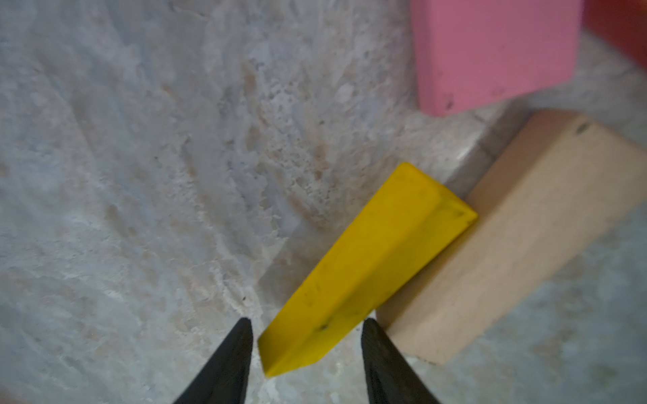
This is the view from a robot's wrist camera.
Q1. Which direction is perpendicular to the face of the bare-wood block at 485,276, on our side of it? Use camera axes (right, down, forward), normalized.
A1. (-0.02, 0.41, -0.91)

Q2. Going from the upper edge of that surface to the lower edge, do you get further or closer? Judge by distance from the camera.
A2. Further.

